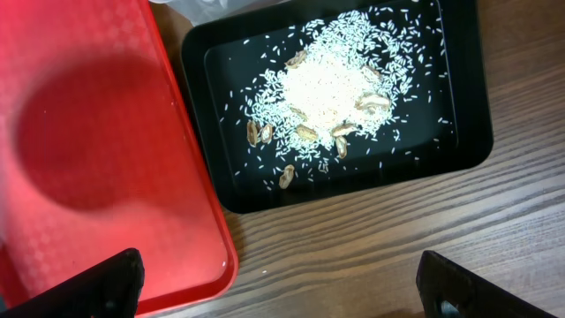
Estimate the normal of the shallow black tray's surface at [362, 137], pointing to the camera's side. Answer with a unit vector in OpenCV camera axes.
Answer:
(-0.05, 0.15, -0.99)
